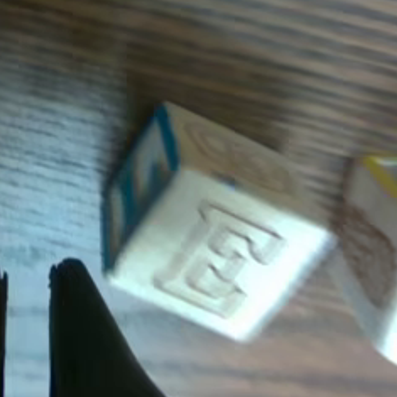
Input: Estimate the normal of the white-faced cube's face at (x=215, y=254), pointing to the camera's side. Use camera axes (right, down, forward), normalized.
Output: (0.14, 0.45, -0.88)
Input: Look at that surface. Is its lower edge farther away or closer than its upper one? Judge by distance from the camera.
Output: farther away
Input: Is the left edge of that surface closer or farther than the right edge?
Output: closer
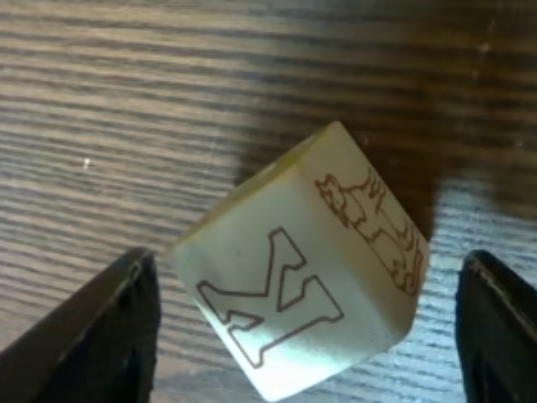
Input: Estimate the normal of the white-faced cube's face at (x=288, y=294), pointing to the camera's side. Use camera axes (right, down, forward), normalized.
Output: (-0.29, 0.28, -0.92)
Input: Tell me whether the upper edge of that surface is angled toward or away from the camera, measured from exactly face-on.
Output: toward
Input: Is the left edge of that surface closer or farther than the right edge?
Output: farther
